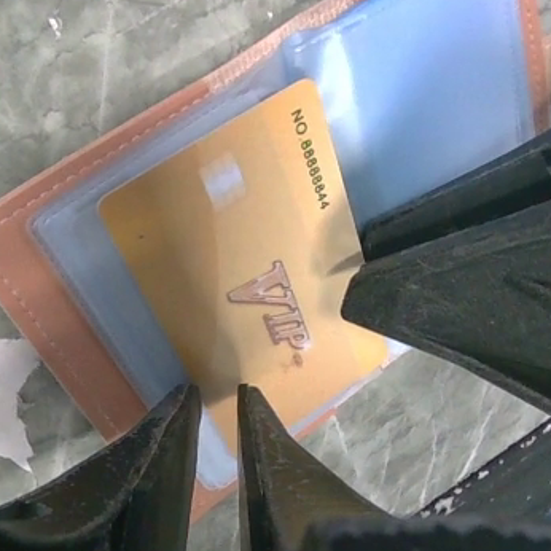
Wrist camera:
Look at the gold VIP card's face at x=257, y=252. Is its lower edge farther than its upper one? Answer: Yep
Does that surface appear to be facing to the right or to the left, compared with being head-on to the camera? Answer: Right
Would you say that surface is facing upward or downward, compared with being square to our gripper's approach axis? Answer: Up
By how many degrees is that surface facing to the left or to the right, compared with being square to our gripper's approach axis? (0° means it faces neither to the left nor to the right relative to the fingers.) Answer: Right by 26 deg
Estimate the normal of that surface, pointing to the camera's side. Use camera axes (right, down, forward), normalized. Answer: (0.44, 0.34, -0.83)
